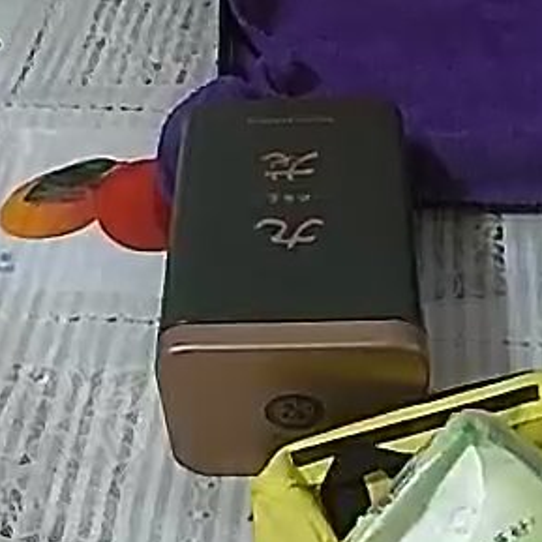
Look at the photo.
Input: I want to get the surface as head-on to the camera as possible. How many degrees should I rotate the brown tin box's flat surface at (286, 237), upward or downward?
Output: turn it down by 46°
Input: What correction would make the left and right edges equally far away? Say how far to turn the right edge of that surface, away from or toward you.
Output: turn it away from me by 3°
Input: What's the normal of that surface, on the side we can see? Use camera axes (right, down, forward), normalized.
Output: (-0.05, -0.70, -0.71)
